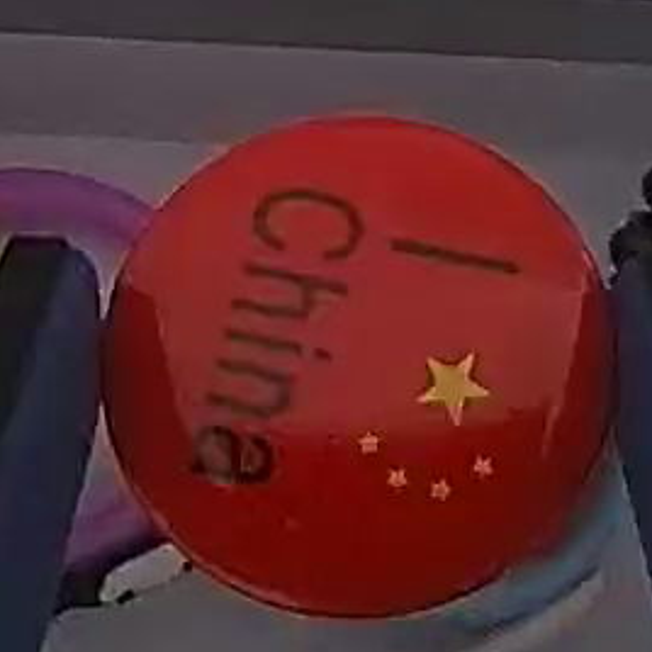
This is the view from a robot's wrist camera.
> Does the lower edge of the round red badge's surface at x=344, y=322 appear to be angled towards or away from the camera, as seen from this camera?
towards the camera
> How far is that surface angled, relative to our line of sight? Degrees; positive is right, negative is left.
-8
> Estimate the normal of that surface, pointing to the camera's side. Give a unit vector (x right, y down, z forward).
(-0.15, -0.24, -0.96)
